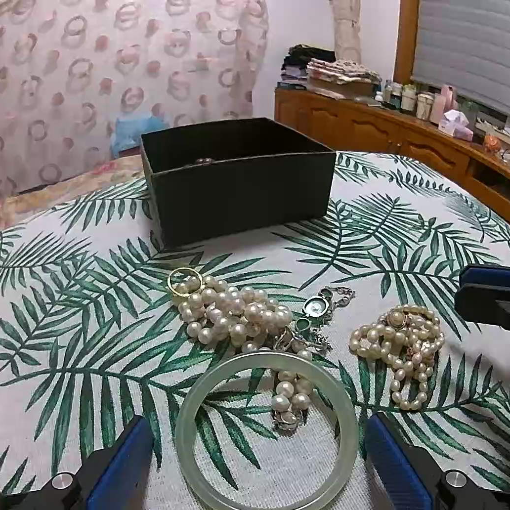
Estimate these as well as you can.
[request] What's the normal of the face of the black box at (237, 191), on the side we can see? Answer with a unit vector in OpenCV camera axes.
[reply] (0.38, 0.58, -0.72)
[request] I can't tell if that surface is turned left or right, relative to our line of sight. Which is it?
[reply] Right
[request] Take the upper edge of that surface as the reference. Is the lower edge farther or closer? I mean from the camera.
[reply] Farther
